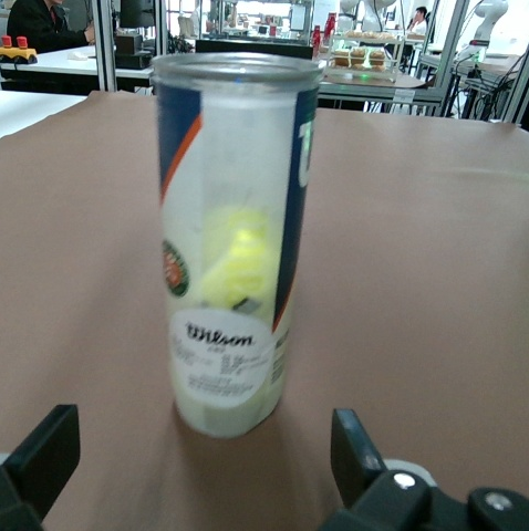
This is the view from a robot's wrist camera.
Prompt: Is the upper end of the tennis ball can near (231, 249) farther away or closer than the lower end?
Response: Closer.

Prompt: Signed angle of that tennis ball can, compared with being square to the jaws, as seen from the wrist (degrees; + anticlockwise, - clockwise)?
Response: -3

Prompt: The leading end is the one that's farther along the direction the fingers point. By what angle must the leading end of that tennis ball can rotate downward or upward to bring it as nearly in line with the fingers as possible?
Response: Turn it upward by 62°.

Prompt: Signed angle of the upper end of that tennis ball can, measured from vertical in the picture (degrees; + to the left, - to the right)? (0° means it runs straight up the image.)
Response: -2

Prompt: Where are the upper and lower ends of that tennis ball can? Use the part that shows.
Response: (237, 52) and (224, 437)

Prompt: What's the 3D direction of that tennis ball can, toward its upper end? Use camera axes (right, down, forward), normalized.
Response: (0.07, -0.84, -0.54)

